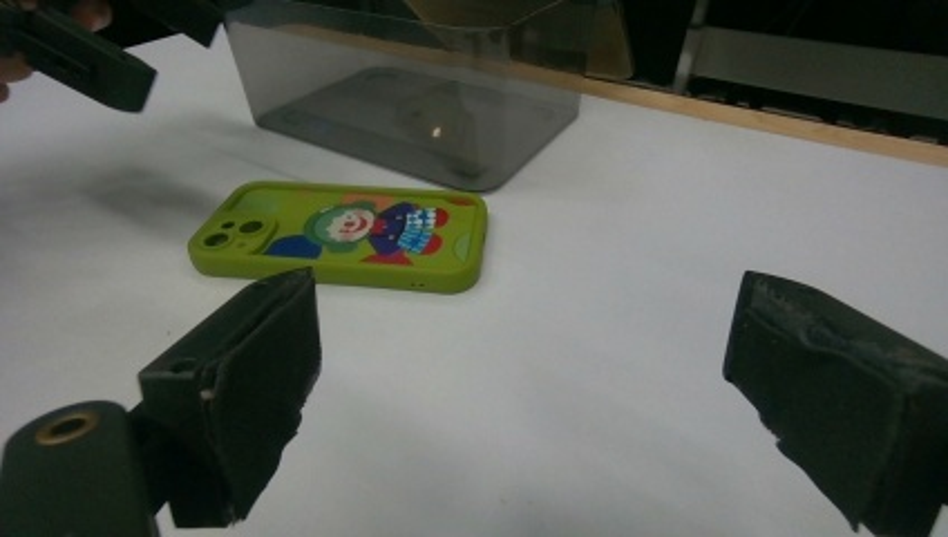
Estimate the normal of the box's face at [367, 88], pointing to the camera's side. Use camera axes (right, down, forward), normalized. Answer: [-0.52, 0.54, -0.66]
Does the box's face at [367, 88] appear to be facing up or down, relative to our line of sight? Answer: Down.
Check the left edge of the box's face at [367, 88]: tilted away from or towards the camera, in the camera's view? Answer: Away from the camera.
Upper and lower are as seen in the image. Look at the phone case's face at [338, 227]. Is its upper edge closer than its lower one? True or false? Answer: False.
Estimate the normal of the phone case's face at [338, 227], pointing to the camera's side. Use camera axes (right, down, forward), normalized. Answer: [0.01, -0.76, -0.65]
